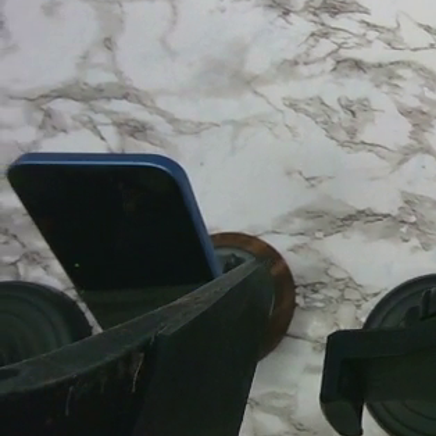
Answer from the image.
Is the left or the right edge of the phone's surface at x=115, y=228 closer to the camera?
Right
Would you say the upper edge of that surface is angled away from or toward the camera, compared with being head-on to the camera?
Toward
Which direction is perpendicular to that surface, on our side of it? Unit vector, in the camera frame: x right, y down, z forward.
x=-0.27, y=0.67, z=-0.70
